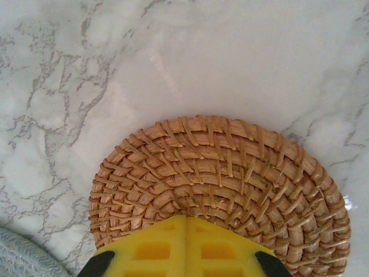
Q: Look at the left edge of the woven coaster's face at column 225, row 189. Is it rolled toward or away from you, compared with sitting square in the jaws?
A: away
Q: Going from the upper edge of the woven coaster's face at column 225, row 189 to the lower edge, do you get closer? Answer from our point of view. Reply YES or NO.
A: NO
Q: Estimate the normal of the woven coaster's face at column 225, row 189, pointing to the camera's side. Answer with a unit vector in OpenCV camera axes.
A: x=-0.22, y=0.28, z=-0.94
